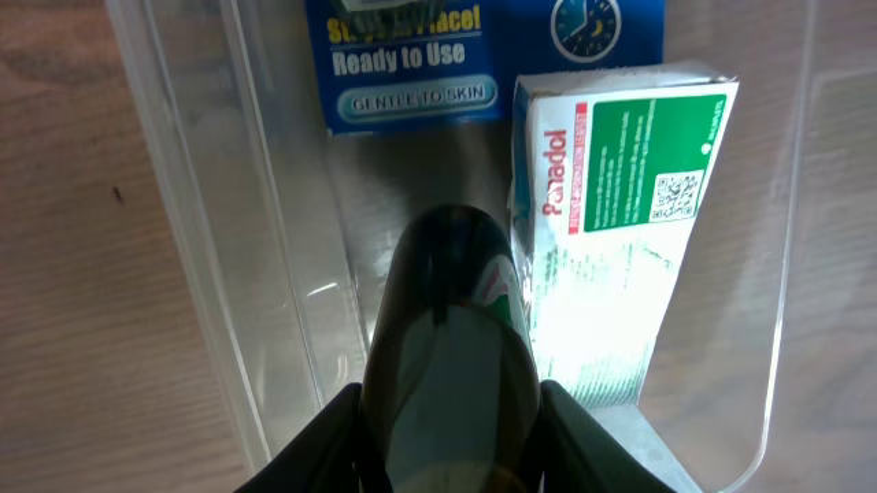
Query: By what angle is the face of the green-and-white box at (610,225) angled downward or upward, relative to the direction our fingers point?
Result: 6 degrees down
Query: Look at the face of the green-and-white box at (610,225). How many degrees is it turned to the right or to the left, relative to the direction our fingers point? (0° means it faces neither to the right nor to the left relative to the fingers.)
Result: 6 degrees right
